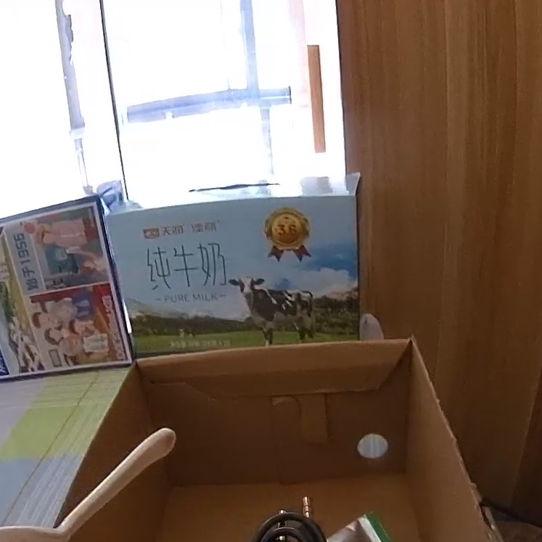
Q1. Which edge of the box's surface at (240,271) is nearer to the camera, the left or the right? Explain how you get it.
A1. Normal (right, down, forward): [-0.19, 0.33, -0.93]
Result: Right

